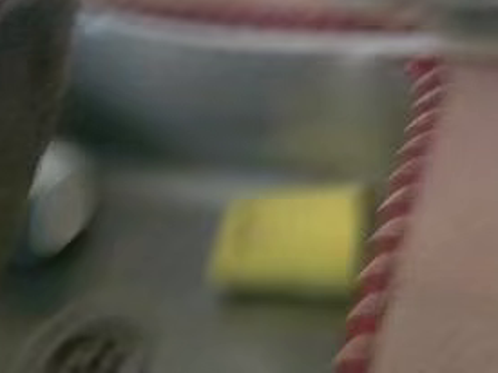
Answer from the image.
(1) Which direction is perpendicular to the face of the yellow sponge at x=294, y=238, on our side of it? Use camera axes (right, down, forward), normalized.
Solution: (-0.27, -0.58, -0.77)
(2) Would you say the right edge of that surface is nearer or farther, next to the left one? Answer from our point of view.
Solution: Nearer
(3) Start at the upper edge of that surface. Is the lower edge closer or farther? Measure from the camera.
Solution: Closer
